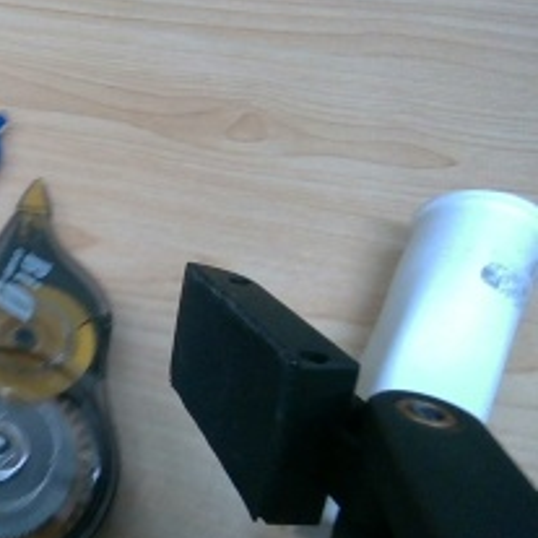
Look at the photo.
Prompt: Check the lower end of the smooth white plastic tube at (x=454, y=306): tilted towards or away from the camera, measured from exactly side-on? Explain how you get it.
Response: Ends: lower (x=416, y=414); upper (x=494, y=192)
Axis, upper to lower (right, down, forward): x=-0.34, y=0.74, z=-0.59
Result: towards the camera

